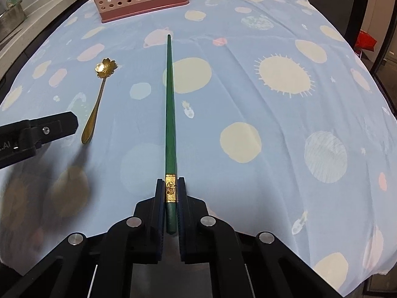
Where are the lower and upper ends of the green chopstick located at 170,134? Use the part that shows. 172,234 and 168,34
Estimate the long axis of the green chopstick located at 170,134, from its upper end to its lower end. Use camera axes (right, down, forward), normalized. x=0.09, y=0.86, z=-0.50
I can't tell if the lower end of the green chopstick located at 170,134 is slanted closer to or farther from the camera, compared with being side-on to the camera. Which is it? Closer
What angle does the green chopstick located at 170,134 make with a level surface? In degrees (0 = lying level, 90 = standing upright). 4°
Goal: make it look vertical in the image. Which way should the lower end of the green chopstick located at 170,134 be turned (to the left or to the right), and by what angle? Turn it left by 1°
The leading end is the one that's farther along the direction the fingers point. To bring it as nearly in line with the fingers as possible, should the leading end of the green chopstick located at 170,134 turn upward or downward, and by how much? Turn it down by 41°
